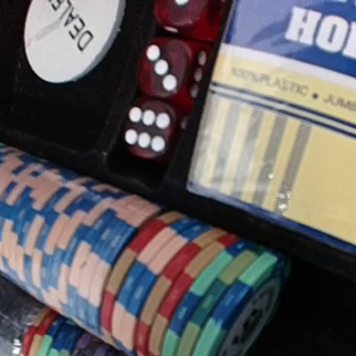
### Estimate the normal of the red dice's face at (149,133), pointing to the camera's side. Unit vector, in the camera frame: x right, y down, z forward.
(-0.49, 0.14, -0.86)

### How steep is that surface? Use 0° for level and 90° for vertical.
3°

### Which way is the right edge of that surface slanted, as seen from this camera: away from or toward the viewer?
toward

